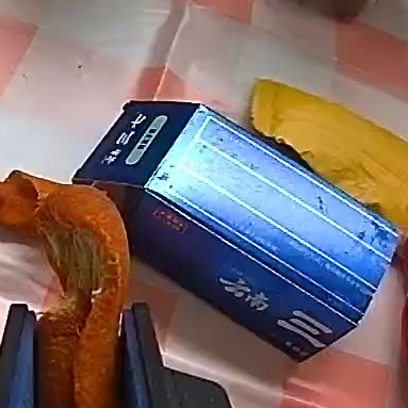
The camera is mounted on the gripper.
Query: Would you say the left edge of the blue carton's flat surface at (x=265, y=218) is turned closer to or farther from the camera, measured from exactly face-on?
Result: Closer
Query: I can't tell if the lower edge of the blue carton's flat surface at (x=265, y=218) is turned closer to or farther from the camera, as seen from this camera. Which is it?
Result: Closer
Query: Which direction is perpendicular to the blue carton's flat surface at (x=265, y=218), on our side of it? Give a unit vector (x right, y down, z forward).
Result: (0.31, -0.47, -0.83)
